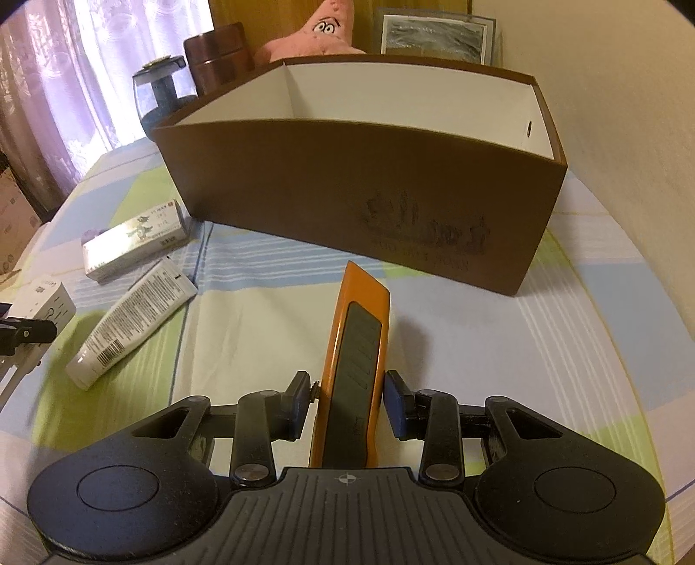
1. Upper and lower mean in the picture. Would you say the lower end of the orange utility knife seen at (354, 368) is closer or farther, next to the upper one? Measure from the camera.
Closer
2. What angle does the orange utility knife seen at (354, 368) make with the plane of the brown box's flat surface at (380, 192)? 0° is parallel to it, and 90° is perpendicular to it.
78°
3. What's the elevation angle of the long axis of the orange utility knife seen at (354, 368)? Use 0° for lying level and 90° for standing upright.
2°
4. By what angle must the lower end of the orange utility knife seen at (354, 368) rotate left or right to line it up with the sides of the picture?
Turn it 12° right
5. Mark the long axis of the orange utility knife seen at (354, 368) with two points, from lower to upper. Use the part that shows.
(332, 470) and (375, 265)
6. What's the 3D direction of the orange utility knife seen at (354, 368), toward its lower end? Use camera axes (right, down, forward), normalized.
x=-0.20, y=0.79, z=-0.57
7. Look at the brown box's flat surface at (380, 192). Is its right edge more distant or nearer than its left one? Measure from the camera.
Nearer
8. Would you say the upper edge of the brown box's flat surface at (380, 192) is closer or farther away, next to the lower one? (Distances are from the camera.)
Closer
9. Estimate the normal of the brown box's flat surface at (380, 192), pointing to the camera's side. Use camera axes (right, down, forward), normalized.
x=-0.40, y=0.74, z=-0.55
